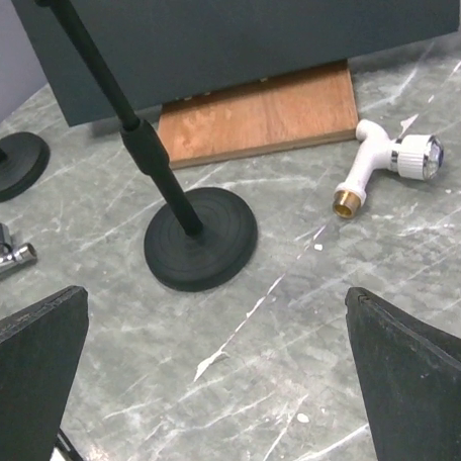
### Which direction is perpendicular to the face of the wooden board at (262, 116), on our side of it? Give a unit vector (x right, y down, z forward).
(-0.28, -0.53, -0.80)

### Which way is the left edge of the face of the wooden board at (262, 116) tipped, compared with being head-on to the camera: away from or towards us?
Away.

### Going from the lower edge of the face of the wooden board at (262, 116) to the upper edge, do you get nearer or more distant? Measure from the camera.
More distant.

